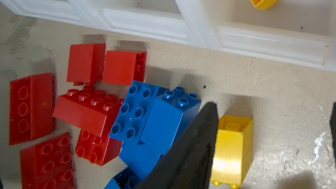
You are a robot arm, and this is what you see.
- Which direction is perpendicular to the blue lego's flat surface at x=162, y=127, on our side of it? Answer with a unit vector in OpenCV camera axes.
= [-0.59, 0.19, -0.79]
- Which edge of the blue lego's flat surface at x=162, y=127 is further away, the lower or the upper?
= Lower
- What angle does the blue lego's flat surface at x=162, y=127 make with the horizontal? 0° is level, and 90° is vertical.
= 0°
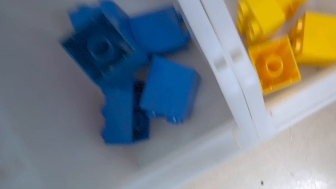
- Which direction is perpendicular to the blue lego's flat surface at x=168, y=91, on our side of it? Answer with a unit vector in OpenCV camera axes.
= [-0.28, -0.08, -0.96]
